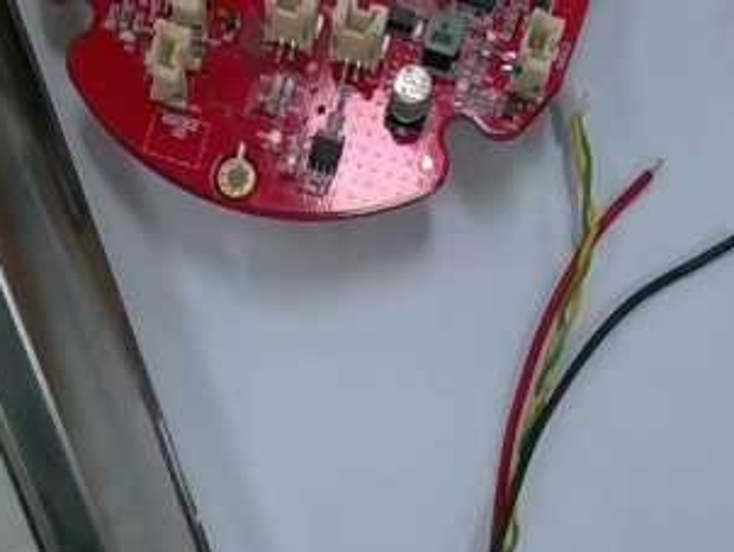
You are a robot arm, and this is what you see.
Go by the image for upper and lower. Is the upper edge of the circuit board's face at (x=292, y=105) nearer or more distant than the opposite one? more distant
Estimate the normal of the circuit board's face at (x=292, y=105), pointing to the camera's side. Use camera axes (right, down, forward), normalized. [0.01, -0.33, -0.94]
